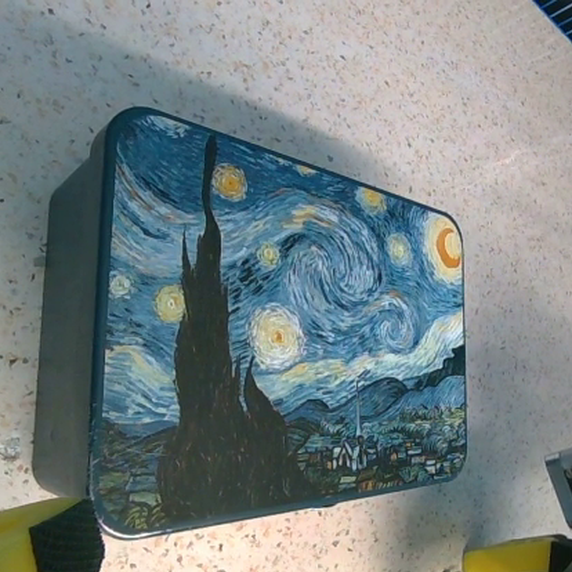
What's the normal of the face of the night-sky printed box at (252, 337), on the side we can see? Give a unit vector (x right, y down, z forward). x=0.58, y=-0.14, z=-0.80
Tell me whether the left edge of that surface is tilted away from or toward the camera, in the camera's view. Toward.
